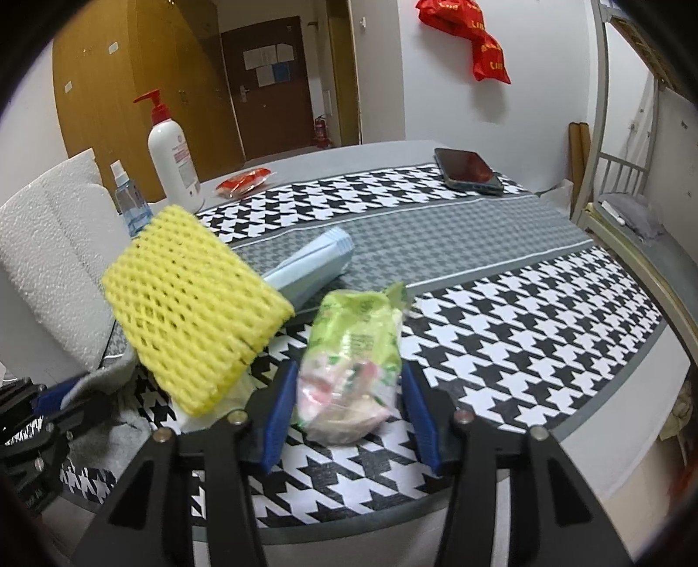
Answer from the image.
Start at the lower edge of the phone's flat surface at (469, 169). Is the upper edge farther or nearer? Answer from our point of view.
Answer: farther
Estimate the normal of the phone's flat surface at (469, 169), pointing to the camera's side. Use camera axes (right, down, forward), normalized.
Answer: x=-0.10, y=-0.72, z=-0.69
